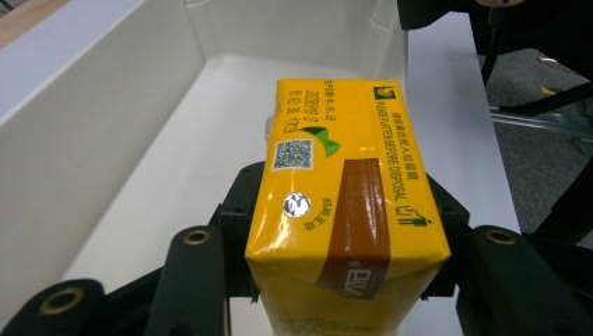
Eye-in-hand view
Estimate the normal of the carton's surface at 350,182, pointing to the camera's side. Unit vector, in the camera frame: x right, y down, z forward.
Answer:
[-0.02, -0.60, -0.80]
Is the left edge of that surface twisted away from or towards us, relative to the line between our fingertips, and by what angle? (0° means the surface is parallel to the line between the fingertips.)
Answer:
Away by 1 degree.
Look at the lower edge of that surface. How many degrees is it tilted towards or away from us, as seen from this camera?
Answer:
Towards by 35 degrees.
